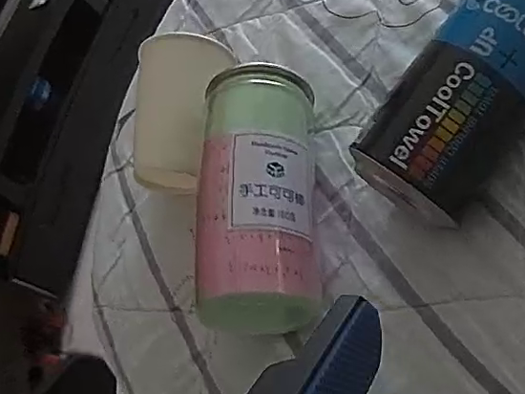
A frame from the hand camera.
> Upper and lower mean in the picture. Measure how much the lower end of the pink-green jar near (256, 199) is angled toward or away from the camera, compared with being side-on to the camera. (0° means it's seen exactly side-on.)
28° toward
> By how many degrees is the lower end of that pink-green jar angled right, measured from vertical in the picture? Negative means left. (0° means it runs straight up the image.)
-1
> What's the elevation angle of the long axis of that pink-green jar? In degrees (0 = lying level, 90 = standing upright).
1°
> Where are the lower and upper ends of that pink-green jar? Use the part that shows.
(259, 335) and (265, 62)
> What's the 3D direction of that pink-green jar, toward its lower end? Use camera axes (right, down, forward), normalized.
(-0.03, 0.89, -0.45)
